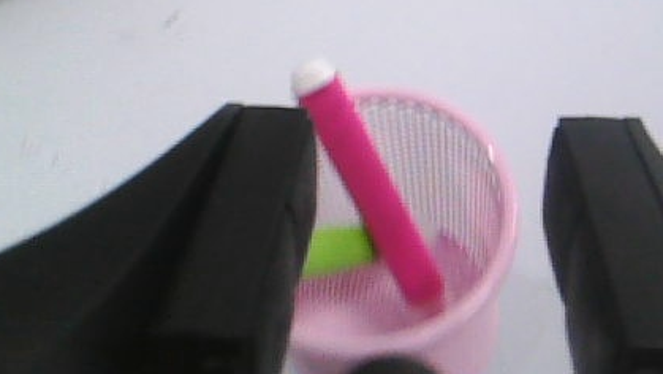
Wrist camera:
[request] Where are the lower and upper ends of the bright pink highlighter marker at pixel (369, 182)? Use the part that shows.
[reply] (435, 310) and (307, 63)
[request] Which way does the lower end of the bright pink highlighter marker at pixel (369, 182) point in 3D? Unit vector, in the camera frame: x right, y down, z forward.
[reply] [0.43, 0.75, 0.50]
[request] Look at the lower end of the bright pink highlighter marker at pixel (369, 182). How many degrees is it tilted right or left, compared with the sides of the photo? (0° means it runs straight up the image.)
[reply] 27° right
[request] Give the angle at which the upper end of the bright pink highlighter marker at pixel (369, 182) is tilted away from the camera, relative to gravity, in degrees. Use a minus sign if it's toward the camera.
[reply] 29
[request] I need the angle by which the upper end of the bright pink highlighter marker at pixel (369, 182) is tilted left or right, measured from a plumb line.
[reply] 17° left
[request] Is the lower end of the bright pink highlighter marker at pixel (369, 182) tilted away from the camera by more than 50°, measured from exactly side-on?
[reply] no
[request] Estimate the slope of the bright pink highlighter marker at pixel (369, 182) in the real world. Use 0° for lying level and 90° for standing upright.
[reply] 58°
